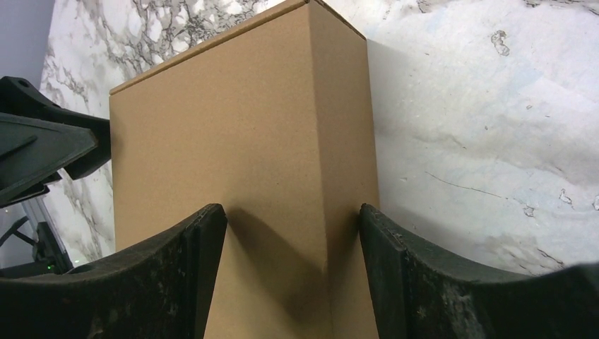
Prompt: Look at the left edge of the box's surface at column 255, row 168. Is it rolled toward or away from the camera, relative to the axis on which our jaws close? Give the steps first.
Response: Normal (right, down, forward): (-0.57, 0.01, -0.82)
Line between the fingertips: (1.00, -0.01, -0.01)
Result: Away

